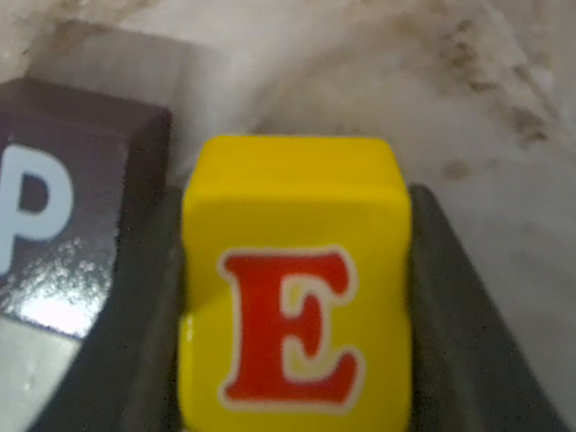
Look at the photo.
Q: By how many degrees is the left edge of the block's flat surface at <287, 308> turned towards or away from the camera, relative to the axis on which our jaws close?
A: 0°
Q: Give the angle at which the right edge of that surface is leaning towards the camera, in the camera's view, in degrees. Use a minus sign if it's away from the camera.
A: 1
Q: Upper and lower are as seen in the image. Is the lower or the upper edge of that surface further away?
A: lower
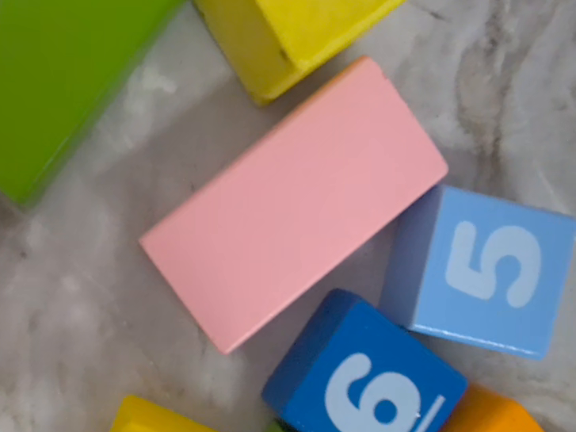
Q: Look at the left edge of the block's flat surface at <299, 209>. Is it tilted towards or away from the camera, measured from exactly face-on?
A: towards
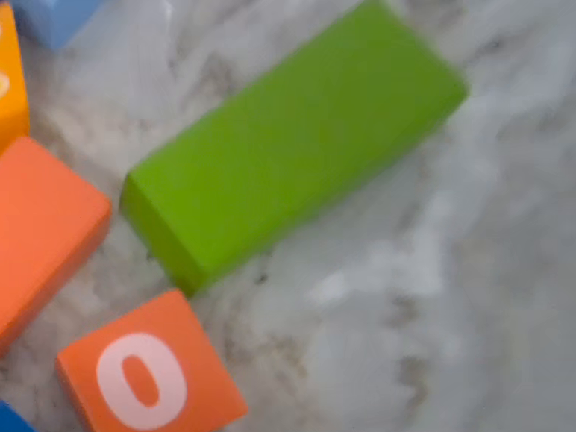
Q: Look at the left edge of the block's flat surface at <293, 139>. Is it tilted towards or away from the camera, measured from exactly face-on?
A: towards
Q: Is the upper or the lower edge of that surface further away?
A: upper
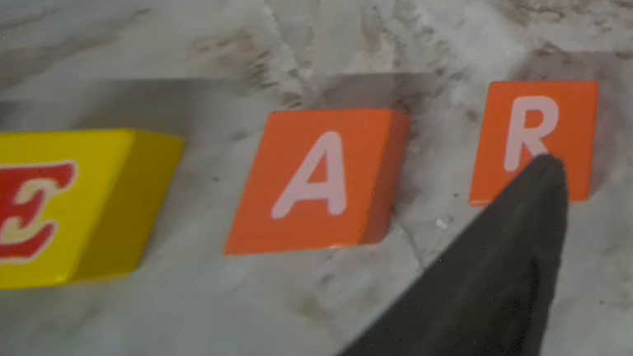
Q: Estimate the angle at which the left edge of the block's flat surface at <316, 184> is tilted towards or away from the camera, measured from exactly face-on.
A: away by 23°
